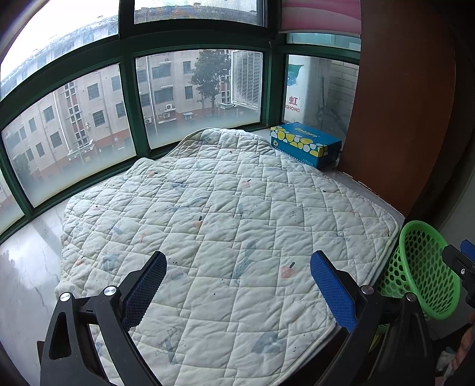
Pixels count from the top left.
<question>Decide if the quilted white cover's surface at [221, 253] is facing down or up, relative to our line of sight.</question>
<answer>up</answer>
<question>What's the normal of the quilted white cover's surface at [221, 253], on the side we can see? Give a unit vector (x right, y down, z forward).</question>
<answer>[-0.01, -0.78, -0.63]</answer>
